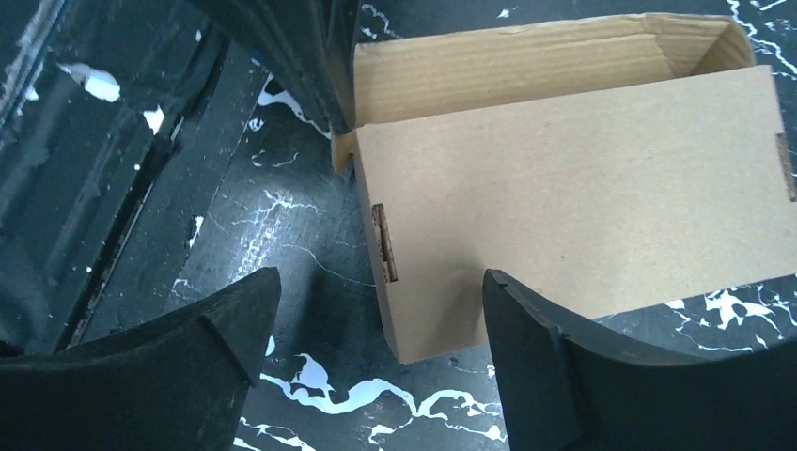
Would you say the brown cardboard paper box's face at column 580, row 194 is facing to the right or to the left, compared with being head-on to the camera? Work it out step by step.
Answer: Normal (right, down, forward): x=0.10, y=-0.05, z=-0.99
Result: To the right
